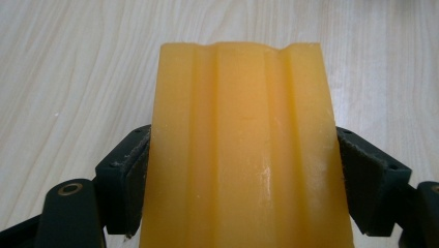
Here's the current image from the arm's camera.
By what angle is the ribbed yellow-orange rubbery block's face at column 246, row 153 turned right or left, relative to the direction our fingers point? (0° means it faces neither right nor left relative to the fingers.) 1 degree left
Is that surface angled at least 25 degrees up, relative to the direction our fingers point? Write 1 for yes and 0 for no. 1
